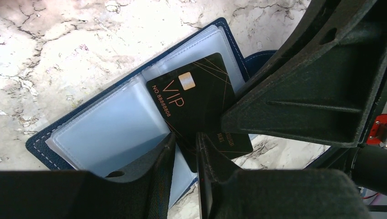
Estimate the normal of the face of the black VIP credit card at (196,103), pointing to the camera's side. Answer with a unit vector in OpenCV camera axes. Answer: (-0.01, 0.29, -0.96)
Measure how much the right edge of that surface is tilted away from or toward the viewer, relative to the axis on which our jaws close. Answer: Toward by 1°
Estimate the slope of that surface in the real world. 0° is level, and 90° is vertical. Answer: 30°
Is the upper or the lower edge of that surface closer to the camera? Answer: Upper
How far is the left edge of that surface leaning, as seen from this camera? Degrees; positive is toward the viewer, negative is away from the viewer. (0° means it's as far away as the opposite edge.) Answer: 0
